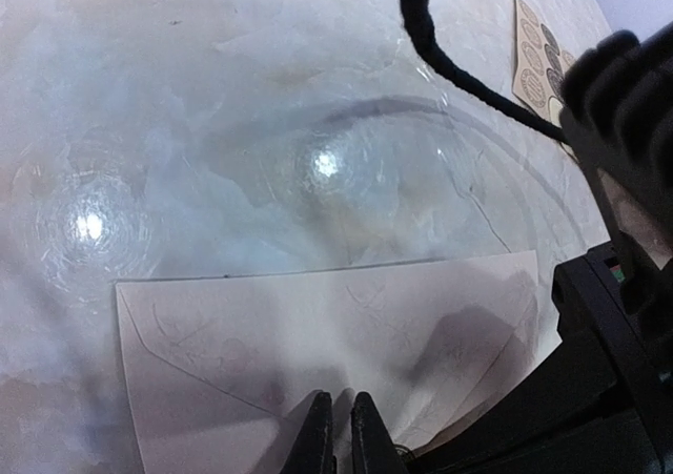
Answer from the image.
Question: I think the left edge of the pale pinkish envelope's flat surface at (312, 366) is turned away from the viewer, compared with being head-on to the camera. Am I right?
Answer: No

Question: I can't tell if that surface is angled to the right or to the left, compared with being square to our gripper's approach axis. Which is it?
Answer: Right

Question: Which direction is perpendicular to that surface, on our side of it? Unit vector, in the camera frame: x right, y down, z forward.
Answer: x=0.48, y=-0.13, z=-0.87

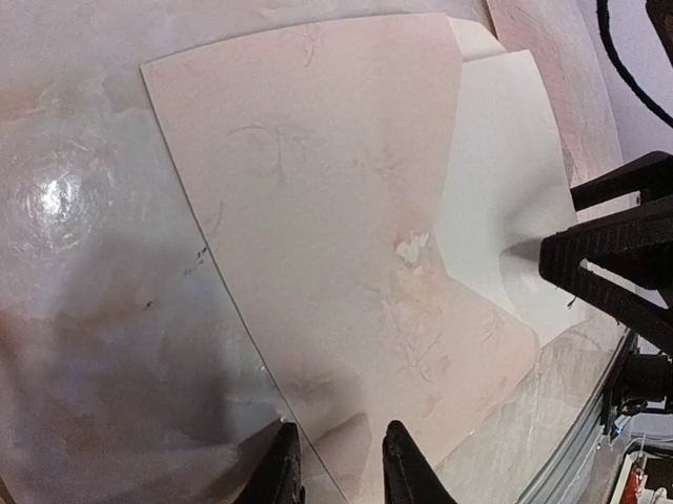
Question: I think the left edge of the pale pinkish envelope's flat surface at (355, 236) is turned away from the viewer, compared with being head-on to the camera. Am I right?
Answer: No

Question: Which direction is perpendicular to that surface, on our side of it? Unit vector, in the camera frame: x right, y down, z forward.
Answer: x=0.58, y=-0.04, z=-0.81

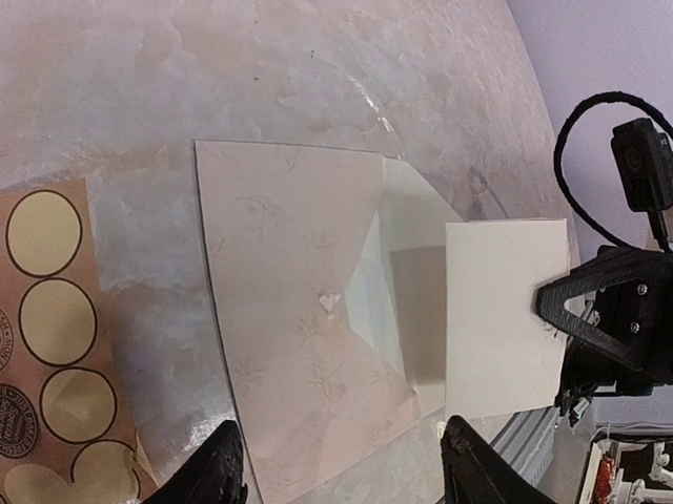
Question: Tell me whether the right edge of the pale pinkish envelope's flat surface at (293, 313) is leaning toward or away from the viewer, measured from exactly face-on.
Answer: Away

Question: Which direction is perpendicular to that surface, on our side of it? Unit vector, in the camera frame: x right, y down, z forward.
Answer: x=0.65, y=-0.12, z=-0.75

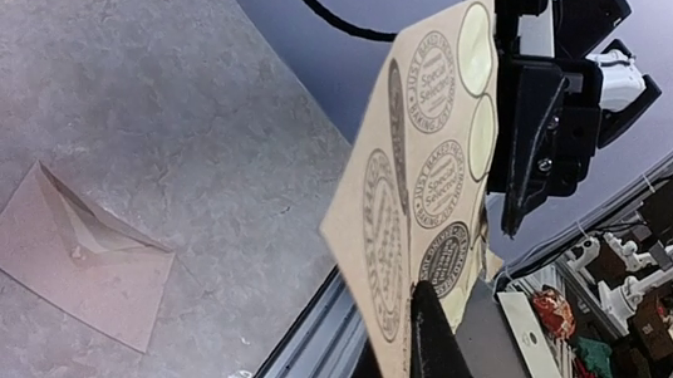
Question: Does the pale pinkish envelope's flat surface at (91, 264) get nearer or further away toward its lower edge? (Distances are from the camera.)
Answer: Nearer

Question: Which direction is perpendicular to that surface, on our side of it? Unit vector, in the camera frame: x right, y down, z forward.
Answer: x=0.65, y=-0.51, z=-0.56

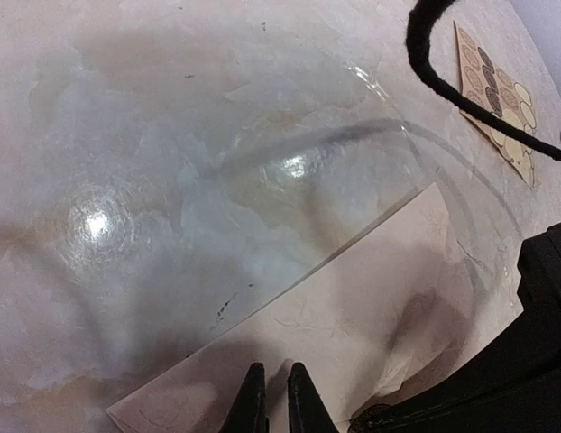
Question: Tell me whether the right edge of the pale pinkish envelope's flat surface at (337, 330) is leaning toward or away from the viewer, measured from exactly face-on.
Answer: Away

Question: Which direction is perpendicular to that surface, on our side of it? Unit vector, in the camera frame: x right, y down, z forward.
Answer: x=0.40, y=-0.18, z=-0.90

